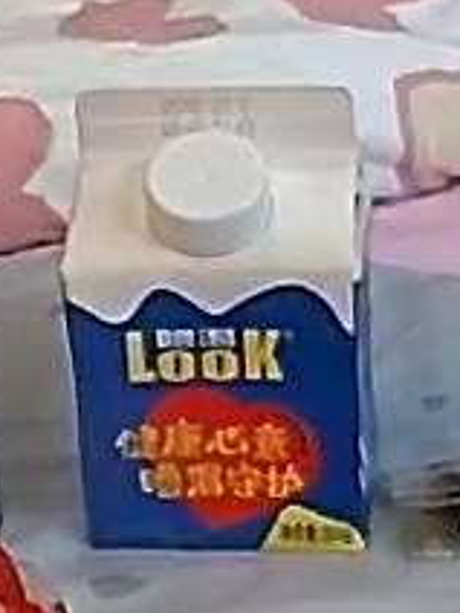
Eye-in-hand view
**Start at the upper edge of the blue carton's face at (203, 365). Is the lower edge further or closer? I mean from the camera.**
Further

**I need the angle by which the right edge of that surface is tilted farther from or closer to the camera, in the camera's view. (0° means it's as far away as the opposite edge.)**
Closer by 6 deg

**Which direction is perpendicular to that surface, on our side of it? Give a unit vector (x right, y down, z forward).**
[-0.09, 0.37, -0.93]

